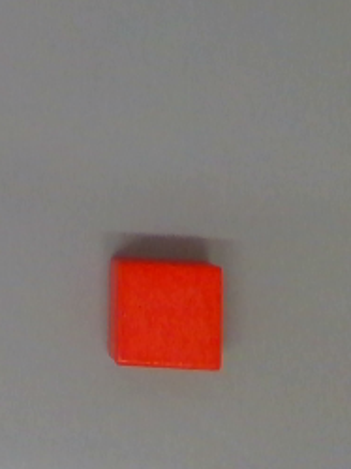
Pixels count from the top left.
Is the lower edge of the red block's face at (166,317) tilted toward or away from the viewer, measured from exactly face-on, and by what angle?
away by 5°
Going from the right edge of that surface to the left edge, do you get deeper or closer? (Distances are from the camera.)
closer
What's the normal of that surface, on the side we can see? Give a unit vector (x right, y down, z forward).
(0.23, 0.01, -0.97)
